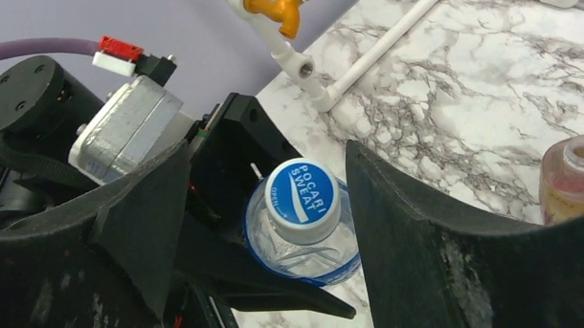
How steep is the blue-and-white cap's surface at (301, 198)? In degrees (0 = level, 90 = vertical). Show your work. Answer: Normal (right, down, forward): [-0.12, -0.34, -0.93]
Up: [-0.46, -0.42, -0.79]
Result: 22°
